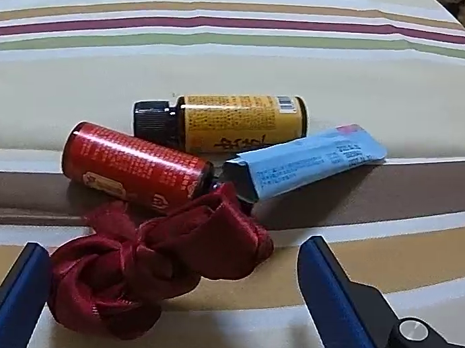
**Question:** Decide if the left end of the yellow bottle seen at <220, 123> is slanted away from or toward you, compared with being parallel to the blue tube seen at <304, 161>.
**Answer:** Away

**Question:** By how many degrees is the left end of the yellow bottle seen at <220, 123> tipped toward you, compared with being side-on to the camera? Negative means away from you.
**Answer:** 5

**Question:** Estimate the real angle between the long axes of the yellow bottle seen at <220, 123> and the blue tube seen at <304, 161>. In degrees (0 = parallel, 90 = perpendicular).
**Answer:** 38 deg

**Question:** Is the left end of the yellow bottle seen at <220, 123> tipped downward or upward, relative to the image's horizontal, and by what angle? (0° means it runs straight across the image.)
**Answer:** Down by 1 deg

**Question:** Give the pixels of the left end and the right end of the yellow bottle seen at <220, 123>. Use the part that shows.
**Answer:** <133, 125> and <307, 122>

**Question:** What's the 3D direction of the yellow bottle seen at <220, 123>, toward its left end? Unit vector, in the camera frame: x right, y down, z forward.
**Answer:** (-0.99, 0.03, -0.11)

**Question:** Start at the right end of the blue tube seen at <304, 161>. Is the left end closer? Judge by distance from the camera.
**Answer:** Yep

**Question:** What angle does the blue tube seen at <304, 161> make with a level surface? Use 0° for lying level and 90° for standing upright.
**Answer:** 18 deg

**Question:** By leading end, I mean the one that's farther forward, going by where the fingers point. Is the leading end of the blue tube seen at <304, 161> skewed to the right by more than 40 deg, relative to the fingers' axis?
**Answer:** Yep

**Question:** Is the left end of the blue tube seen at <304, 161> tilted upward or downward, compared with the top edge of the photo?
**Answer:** Down

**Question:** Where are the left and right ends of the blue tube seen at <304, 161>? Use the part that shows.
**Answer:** <224, 185> and <382, 136>

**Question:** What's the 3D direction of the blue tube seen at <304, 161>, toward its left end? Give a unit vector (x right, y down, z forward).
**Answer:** (-0.71, 0.19, -0.67)

